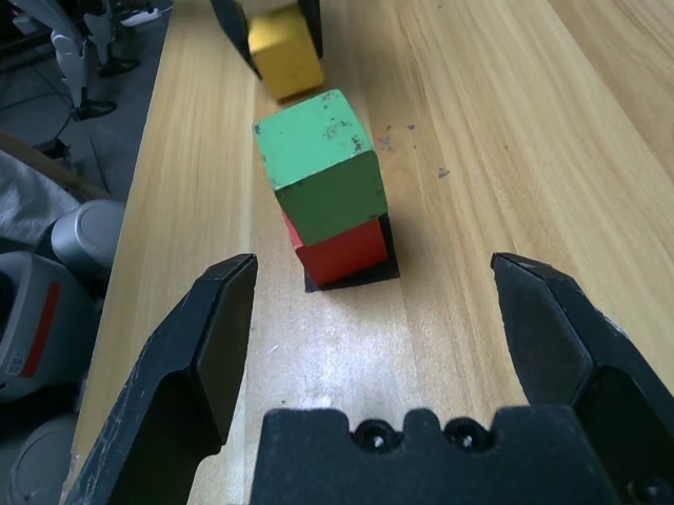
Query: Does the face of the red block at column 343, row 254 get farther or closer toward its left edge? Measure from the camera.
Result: closer
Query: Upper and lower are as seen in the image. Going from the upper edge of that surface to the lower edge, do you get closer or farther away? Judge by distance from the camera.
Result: farther away
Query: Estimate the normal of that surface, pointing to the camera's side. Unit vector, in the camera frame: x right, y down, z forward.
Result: [0.32, 0.74, -0.59]
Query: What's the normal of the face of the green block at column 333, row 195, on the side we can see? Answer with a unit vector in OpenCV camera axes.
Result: [0.28, 0.73, -0.62]
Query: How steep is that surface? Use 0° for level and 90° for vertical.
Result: 85 degrees
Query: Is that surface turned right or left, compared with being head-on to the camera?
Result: right
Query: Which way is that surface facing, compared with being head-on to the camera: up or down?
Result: down
